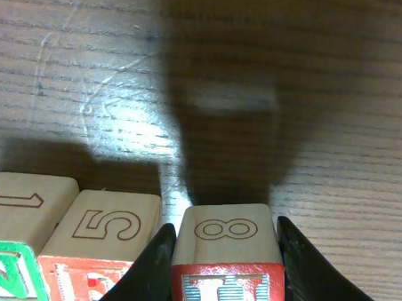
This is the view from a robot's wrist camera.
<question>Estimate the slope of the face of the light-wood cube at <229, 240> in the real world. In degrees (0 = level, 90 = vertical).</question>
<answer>90 degrees</answer>
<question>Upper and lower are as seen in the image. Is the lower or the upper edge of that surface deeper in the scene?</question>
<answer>upper</answer>
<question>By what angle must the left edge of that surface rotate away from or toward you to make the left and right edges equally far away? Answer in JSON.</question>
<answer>{"turn": "toward", "degrees": 2}</answer>
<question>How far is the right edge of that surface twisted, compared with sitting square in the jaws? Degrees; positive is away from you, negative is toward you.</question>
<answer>-2</answer>
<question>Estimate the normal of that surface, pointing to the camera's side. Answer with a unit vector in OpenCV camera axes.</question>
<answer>(-0.07, -0.87, -0.50)</answer>
